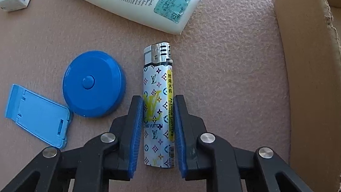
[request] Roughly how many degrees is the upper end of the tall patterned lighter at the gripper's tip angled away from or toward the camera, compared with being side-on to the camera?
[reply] 3 degrees away
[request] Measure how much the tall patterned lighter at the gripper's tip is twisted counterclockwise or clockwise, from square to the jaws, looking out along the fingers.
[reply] 1 degree counterclockwise
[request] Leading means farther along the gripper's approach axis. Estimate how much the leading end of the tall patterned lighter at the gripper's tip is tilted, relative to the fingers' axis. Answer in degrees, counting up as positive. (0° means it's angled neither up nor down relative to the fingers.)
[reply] 56
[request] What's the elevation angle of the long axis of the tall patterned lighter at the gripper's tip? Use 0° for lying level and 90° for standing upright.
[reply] 3 degrees
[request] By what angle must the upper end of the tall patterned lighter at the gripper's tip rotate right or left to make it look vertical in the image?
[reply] turn it 1 degree right
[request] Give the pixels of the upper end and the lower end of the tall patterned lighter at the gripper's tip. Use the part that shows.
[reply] (157,42) and (159,168)
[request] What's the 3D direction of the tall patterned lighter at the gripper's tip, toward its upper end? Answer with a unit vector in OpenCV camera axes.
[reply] x=-0.03, y=-0.99, z=0.10
